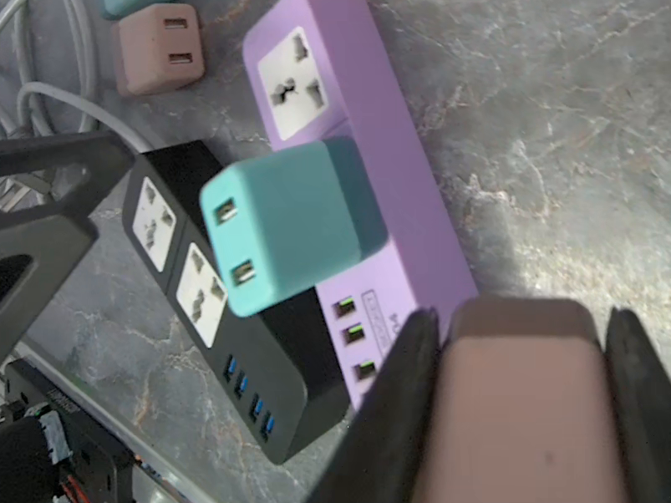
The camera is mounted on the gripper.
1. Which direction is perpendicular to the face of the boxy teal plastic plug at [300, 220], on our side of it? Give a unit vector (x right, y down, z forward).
(0.52, -0.25, -0.81)
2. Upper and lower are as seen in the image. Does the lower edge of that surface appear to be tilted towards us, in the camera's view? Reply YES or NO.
YES
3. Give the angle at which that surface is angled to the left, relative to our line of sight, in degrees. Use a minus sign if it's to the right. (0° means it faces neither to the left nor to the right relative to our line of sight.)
-30
